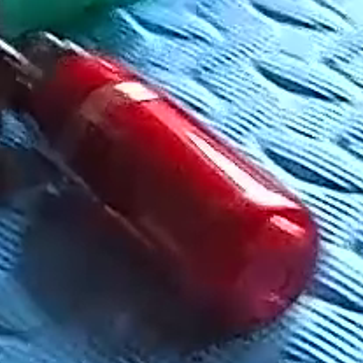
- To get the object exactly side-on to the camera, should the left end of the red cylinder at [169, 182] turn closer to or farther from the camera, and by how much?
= Turn it closer to the camera by 39 degrees.
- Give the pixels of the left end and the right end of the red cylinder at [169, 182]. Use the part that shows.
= [43, 65] and [293, 302]
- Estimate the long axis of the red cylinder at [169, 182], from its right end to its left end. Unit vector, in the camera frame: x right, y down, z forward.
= (-0.58, -0.54, 0.61)
